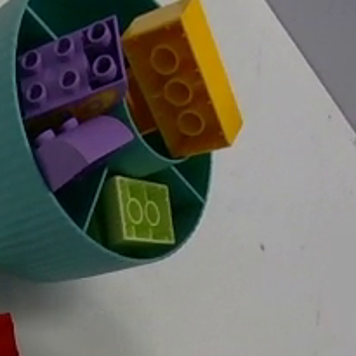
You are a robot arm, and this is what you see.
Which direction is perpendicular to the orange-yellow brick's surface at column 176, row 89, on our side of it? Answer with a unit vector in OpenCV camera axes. x=-0.27, y=0.56, z=-0.78
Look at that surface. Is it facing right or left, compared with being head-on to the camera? Left.
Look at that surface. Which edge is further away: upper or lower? The lower edge.
